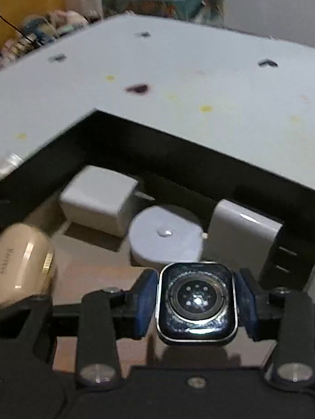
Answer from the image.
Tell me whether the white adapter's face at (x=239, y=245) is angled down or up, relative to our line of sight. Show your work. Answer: Normal (right, down, forward): (-0.59, 0.24, -0.77)
Result: Down.
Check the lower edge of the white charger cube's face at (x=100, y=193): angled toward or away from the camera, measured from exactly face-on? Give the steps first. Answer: Normal (right, down, forward): (-0.11, -0.65, -0.75)
Result: Toward.
